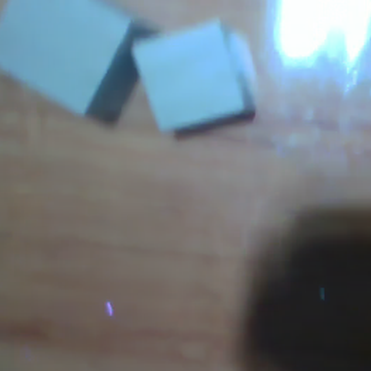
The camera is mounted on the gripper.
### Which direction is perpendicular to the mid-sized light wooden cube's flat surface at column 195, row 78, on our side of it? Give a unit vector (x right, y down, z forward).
[-0.23, 0.11, -0.97]

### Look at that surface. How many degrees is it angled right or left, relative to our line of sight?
13 degrees left

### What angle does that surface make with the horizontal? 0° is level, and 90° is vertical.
1 degree

